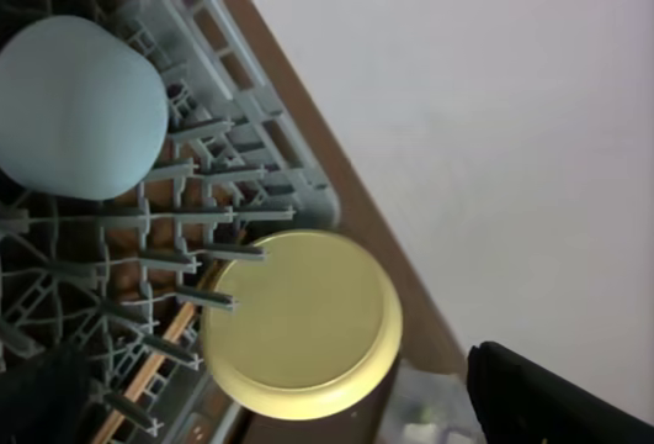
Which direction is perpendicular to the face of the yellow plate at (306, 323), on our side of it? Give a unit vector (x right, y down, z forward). x=-0.07, y=-0.65, z=-0.76
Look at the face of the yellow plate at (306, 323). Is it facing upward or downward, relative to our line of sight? Up.
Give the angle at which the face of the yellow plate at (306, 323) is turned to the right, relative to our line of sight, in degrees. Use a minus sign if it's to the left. -7
